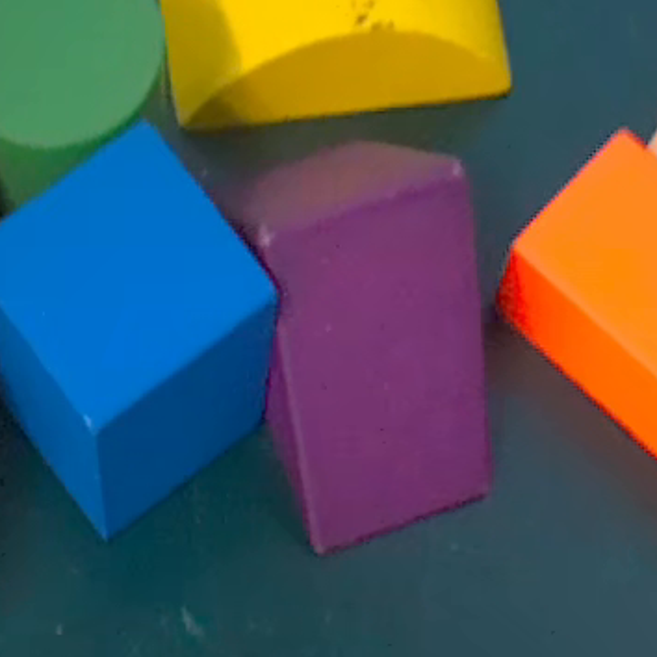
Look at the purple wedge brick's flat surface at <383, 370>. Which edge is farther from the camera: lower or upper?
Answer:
the lower edge
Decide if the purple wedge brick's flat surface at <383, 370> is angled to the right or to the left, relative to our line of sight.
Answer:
to the right
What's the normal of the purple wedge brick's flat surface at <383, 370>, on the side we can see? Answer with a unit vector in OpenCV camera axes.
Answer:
x=0.31, y=0.19, z=-0.93
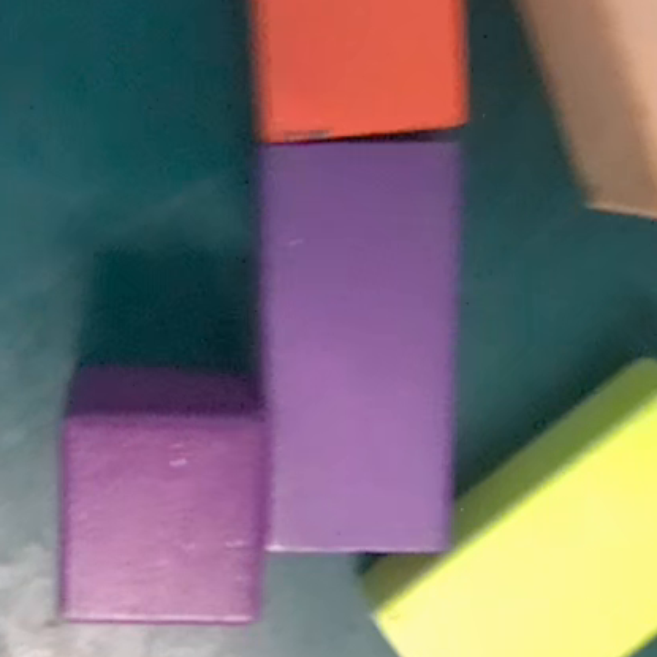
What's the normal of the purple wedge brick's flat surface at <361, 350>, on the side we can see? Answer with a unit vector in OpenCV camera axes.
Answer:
x=0.15, y=0.20, z=-0.97
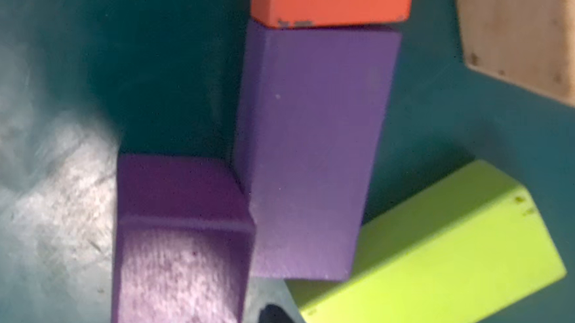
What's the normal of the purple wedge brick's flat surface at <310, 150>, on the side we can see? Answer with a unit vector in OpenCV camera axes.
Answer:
x=0.29, y=0.46, z=-0.84
